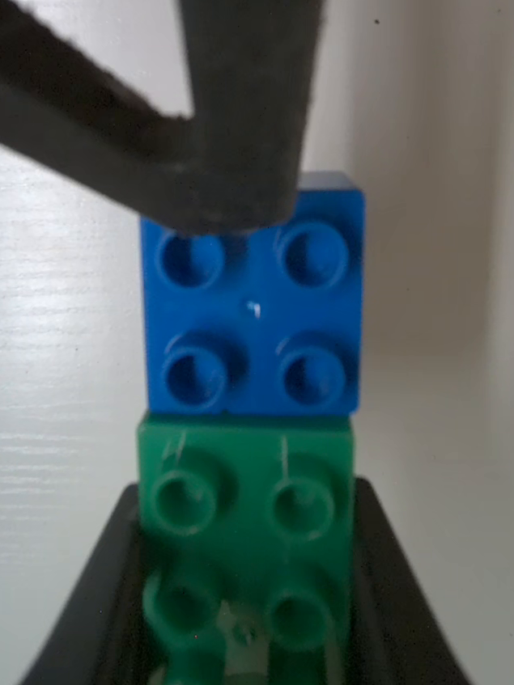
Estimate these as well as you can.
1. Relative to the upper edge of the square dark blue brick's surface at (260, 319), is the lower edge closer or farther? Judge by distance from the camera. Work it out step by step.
Normal (right, down, forward): x=0.01, y=0.31, z=-0.95
Result: Farther
